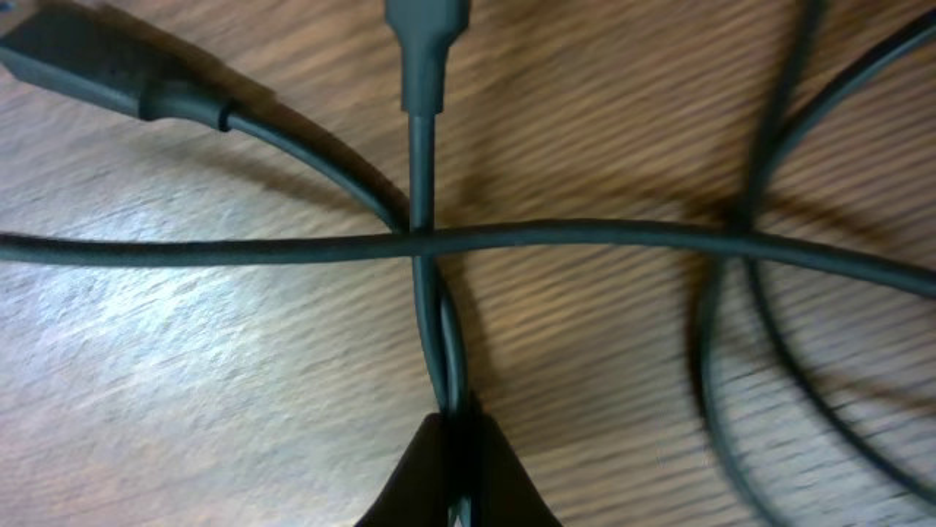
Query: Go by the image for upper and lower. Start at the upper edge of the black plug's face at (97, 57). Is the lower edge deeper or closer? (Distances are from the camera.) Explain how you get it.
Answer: Normal (right, down, forward): (0.16, -0.34, -0.93)
Result: closer
